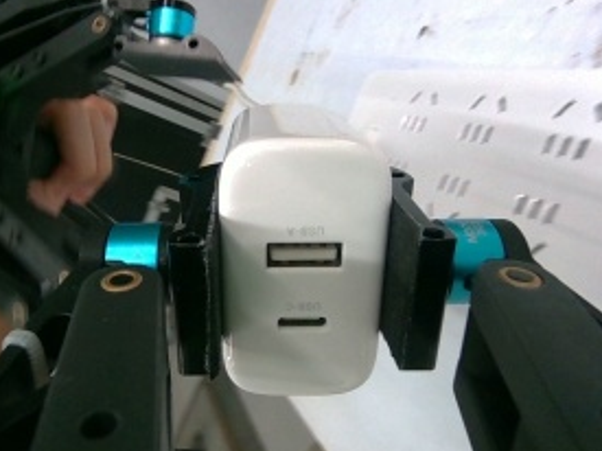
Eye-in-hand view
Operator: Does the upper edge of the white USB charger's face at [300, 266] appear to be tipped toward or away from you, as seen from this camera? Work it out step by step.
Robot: Normal (right, down, forward): x=0.12, y=0.31, z=-0.94
Result: Toward me
